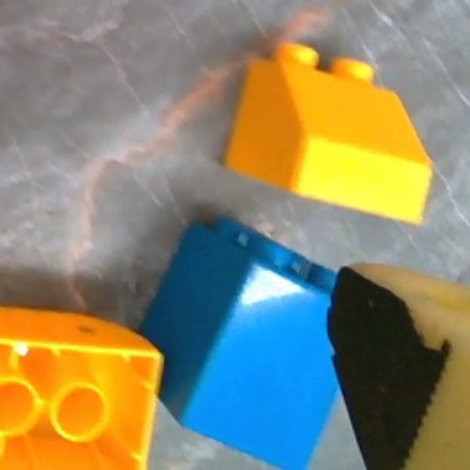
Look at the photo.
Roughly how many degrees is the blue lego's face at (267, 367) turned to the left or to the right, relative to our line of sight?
right by 28 degrees

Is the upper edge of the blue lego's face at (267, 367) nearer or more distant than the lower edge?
nearer

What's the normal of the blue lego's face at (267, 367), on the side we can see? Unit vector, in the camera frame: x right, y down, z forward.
(0.42, 0.24, -0.88)

